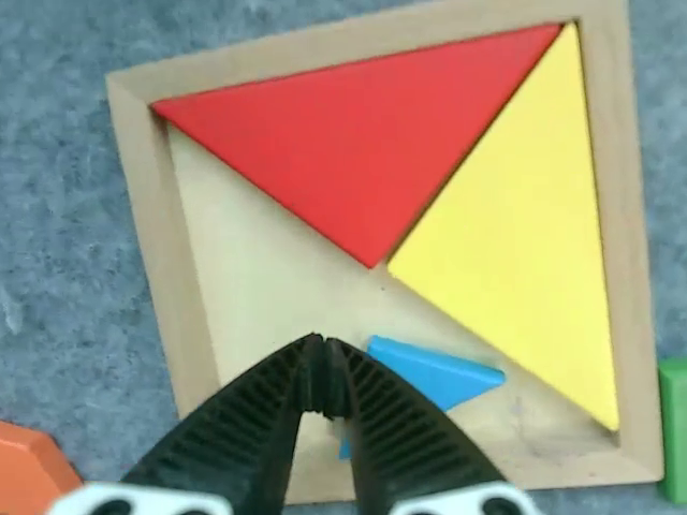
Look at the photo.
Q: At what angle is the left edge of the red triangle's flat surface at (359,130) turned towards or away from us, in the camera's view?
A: away from us by 8 degrees
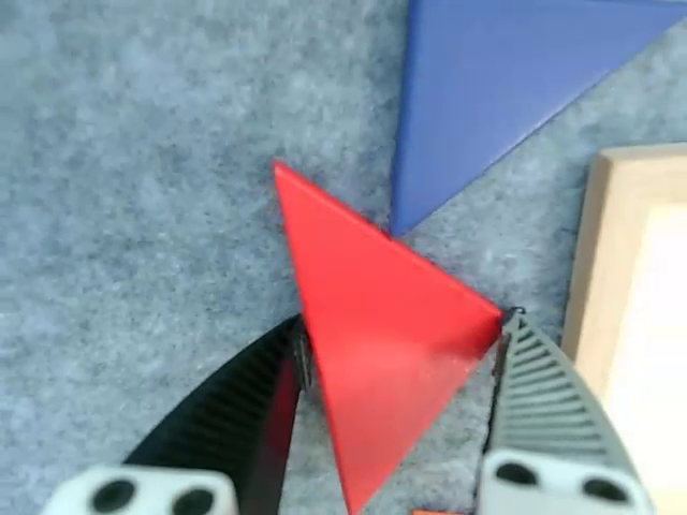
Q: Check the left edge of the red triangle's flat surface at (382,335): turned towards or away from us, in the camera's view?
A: towards us
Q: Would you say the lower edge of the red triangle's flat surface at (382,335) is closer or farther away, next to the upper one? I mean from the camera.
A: farther away
